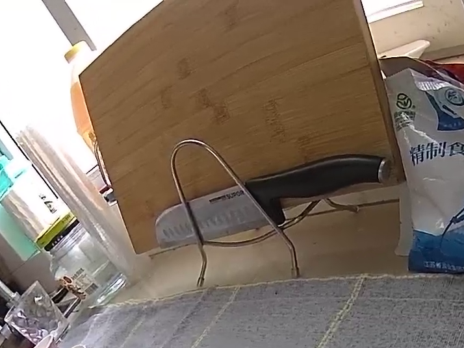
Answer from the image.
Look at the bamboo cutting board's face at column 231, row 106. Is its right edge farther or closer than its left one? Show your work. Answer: Normal (right, down, forward): x=-0.67, y=0.21, z=-0.71
Result: closer
